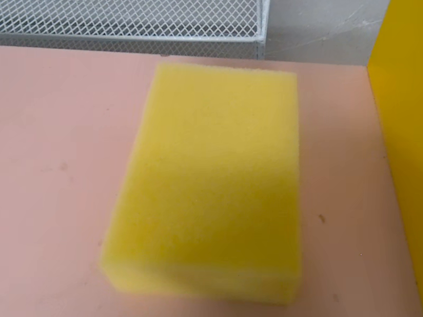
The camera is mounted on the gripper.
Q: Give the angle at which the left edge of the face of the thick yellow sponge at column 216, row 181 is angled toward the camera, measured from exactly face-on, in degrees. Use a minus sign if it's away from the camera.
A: -3
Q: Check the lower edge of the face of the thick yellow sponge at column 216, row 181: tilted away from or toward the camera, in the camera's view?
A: Toward the camera
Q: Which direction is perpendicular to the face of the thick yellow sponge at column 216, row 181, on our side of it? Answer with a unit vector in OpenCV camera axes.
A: x=-0.06, y=-0.59, z=-0.80
